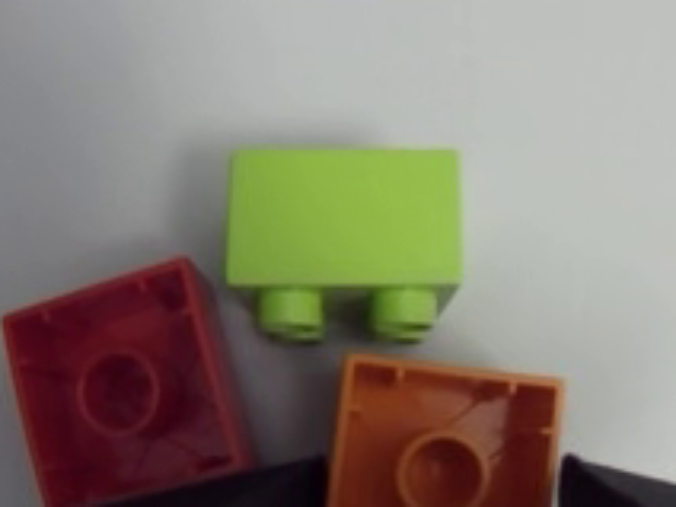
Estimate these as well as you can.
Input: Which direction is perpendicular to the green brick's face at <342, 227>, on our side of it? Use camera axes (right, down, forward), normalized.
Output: [-0.03, -0.24, -0.97]
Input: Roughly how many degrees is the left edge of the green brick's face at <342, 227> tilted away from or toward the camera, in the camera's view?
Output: 1° away
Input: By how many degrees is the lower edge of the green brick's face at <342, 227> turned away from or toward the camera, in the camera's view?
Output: 16° toward
